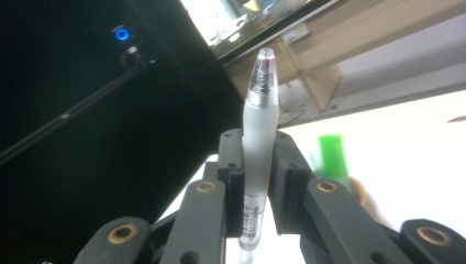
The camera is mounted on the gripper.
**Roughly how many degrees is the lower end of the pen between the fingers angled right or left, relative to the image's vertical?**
Left by 4 degrees

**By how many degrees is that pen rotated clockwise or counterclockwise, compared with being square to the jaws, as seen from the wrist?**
Clockwise by 1 degree

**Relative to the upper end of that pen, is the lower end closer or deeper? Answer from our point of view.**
Deeper

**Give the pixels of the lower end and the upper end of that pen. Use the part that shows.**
column 249, row 263 and column 265, row 48

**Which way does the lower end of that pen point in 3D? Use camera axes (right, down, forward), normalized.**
[-0.03, 0.93, 0.38]

